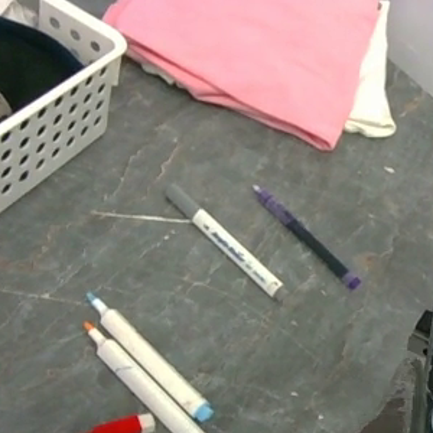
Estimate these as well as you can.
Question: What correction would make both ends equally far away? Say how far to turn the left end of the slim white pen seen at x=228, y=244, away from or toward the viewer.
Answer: Turn it toward the viewer by 22 degrees.

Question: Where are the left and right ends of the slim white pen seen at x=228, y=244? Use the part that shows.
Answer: x=168, y=187 and x=283, y=297

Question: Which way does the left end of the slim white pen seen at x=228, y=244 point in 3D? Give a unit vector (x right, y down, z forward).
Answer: x=-0.64, y=-0.65, z=0.41

